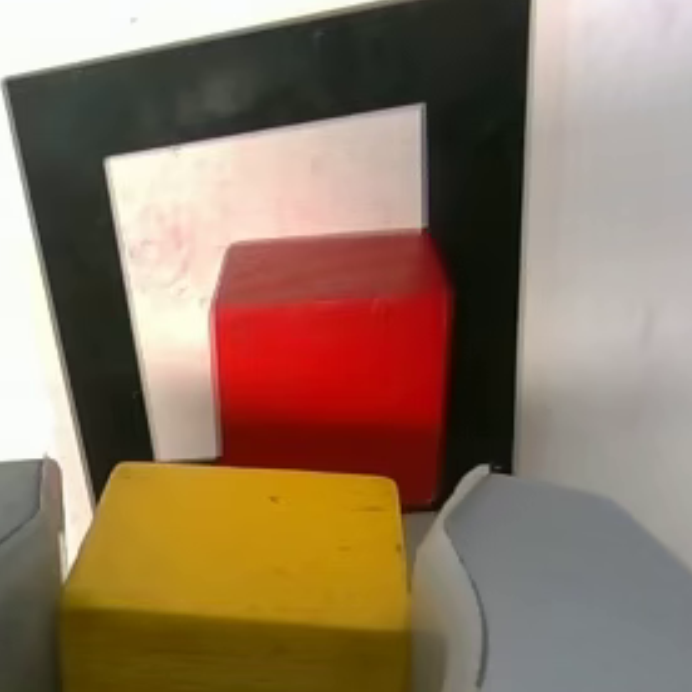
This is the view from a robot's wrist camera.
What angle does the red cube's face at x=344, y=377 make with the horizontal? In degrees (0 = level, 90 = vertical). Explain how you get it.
Normal (right, down, forward): (0.02, 0.31, -0.95)
Up: (0.02, 0.36, -0.93)
Result: 3°

